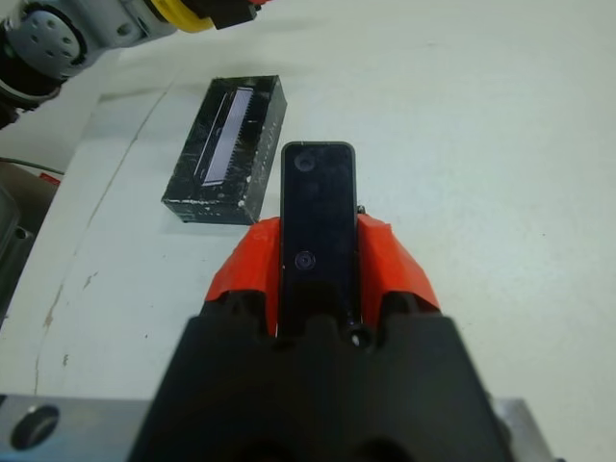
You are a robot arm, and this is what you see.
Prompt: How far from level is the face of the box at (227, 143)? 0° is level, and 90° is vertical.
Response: 0°.

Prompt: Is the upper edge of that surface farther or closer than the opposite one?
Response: Farther.

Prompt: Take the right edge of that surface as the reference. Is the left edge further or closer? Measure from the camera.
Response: Further.

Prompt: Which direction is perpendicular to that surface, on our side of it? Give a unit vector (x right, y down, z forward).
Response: x=-0.17, y=-0.47, z=-0.87

